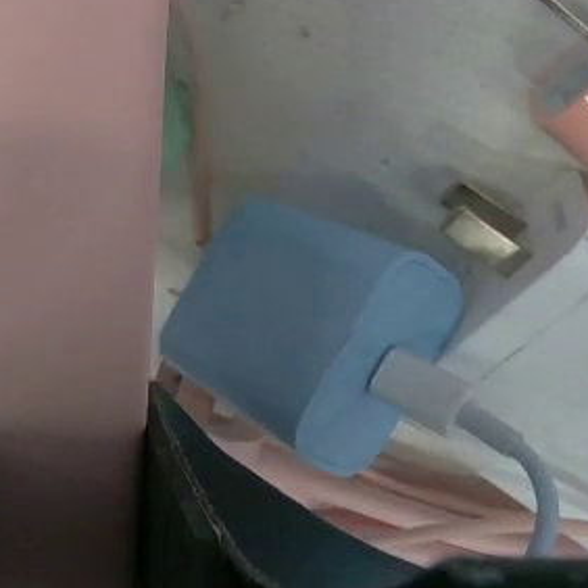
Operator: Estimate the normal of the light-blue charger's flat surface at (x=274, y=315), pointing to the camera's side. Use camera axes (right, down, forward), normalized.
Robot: x=-0.47, y=-0.33, z=-0.82
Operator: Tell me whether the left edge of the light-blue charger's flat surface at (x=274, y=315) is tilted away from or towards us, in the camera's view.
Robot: Away from us
